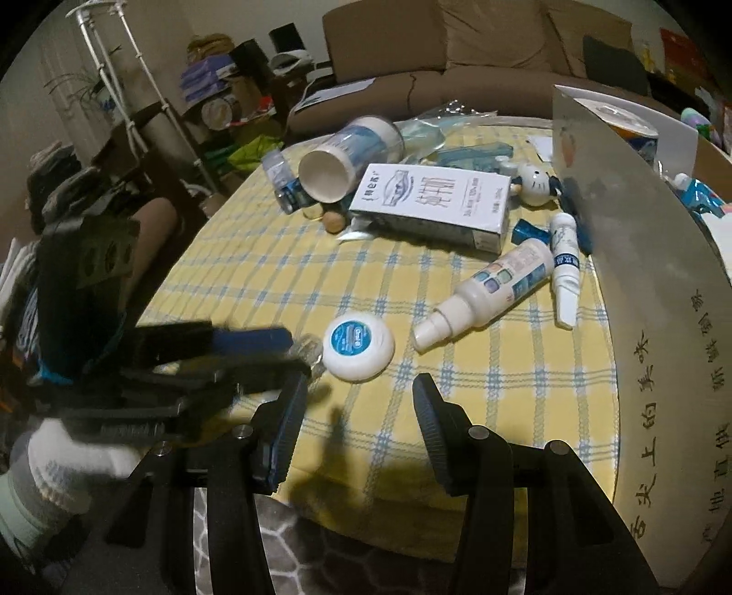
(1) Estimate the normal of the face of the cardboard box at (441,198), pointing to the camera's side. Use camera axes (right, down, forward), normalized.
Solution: [-0.45, -0.28, -0.85]
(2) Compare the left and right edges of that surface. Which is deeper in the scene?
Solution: left
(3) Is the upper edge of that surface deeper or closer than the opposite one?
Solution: deeper
